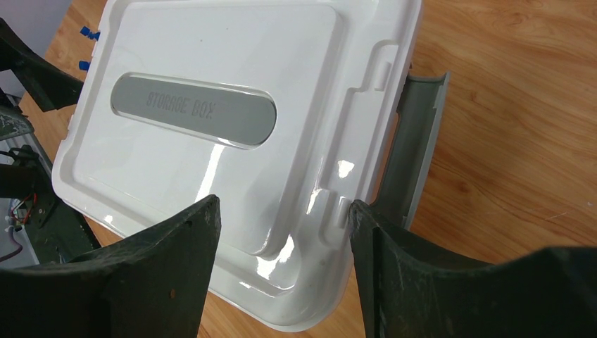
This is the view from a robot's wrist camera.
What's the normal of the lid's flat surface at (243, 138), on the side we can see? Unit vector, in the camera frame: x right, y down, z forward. (-0.43, -0.15, -0.89)
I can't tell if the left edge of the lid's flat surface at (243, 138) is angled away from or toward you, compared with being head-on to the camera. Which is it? Away
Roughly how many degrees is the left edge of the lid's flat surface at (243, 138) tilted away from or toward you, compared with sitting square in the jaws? Away by 25 deg
